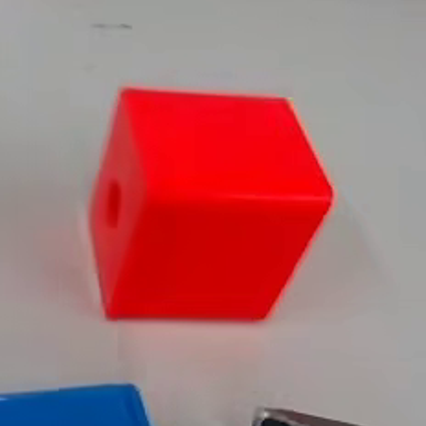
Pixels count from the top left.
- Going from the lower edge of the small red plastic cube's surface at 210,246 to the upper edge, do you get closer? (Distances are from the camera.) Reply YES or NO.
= YES
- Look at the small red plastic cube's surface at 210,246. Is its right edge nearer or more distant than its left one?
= more distant
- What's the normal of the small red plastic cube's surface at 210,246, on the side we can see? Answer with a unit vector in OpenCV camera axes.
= (0.23, 0.60, -0.76)
